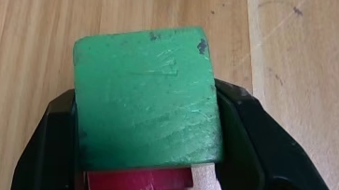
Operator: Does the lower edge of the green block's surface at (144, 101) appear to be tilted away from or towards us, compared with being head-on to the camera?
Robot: Towards us.
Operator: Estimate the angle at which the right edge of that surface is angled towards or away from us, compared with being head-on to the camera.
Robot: Away from us by 2°.
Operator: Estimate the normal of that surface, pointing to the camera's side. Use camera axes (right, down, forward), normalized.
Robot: x=0.10, y=-0.22, z=-0.97
